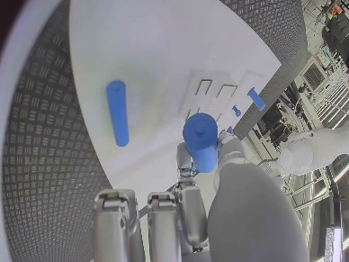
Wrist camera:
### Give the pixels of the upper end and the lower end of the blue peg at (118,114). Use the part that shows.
(115,80) and (123,146)

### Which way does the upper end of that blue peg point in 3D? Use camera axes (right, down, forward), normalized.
x=0.18, y=-0.70, z=-0.69

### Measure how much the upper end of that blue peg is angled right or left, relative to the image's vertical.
7° left

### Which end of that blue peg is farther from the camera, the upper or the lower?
lower

